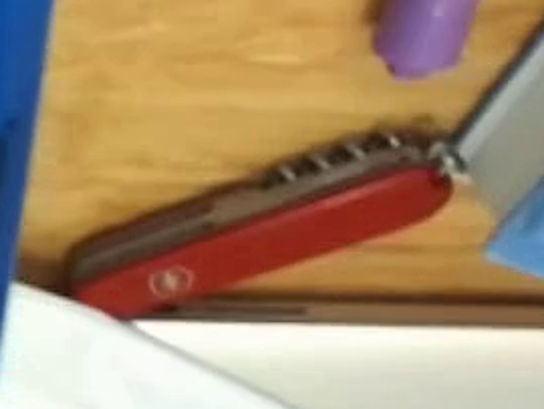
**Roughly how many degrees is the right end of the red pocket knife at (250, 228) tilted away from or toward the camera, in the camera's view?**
0°

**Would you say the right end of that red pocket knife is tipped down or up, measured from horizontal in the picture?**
Up

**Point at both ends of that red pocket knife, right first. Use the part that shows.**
(450, 157) and (68, 293)

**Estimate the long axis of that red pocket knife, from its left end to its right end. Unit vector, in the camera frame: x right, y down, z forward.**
(0.94, -0.35, 0.01)

